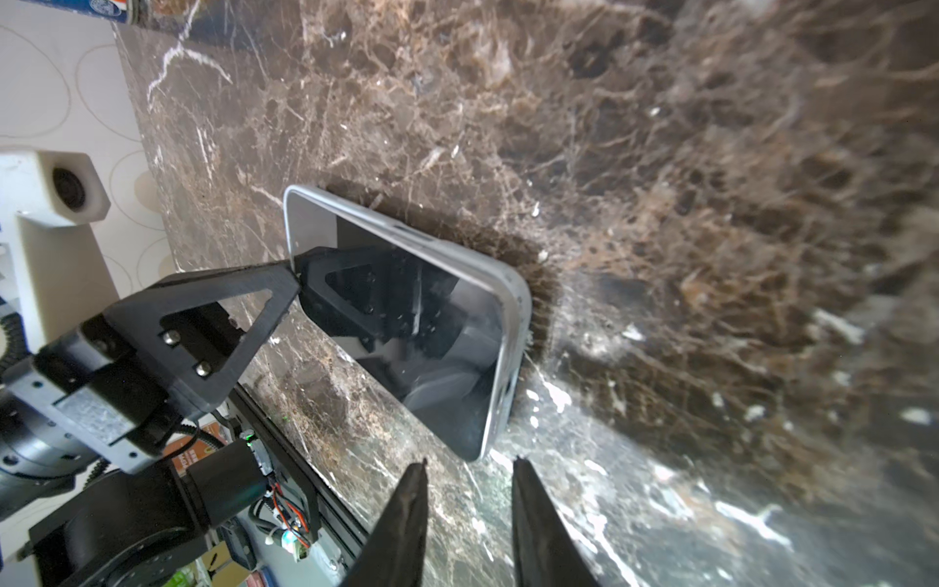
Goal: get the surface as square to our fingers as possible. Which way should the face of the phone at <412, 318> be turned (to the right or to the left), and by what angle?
turn it right by 39°
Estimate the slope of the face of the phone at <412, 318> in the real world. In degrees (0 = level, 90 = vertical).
1°
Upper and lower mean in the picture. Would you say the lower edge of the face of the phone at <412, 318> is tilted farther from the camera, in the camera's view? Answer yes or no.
yes
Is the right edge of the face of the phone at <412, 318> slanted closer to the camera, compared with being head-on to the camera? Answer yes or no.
yes
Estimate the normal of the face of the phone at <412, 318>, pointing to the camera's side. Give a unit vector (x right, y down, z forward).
[-0.62, 0.28, -0.73]
